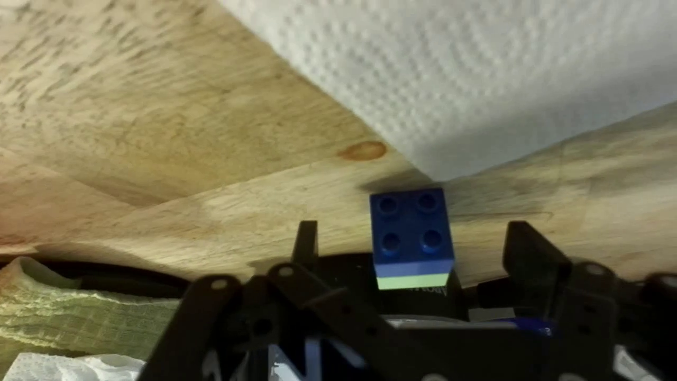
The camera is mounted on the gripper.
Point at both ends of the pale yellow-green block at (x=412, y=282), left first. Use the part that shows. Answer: (x=377, y=284) and (x=448, y=279)
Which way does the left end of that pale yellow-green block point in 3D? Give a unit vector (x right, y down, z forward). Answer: [-0.99, 0.09, 0.09]
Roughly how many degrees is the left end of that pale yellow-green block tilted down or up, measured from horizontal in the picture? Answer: down by 4 deg
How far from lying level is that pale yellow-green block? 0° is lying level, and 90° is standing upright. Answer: 0 deg
